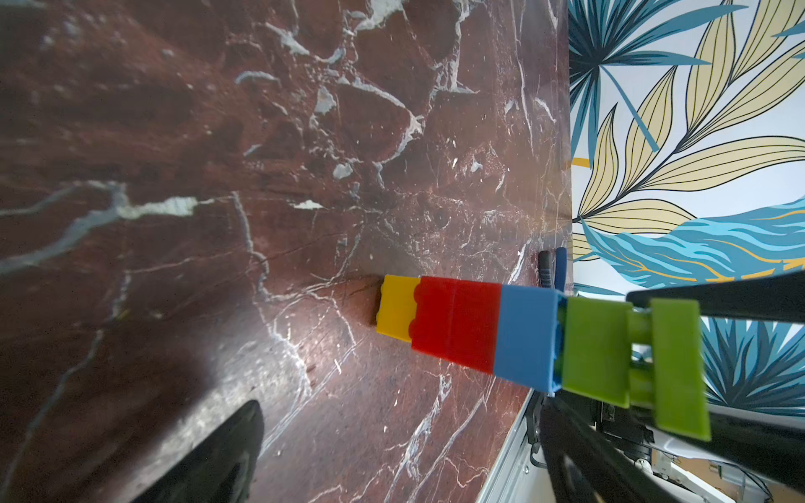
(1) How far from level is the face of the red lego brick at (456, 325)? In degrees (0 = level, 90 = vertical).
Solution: 85°
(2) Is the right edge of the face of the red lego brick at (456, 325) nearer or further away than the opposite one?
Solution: nearer
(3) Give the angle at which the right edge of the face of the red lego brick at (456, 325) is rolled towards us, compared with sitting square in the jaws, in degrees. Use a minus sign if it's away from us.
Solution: 43
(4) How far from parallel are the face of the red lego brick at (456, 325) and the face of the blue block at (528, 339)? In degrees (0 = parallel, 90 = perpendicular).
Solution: 5°
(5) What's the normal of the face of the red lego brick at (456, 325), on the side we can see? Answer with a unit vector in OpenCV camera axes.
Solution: [-0.69, -0.25, -0.68]
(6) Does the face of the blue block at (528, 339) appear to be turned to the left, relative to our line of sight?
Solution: yep
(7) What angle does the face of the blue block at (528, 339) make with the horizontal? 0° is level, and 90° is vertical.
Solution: 90°
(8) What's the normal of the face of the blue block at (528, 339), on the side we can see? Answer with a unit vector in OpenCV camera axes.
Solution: [-0.62, -0.23, -0.75]
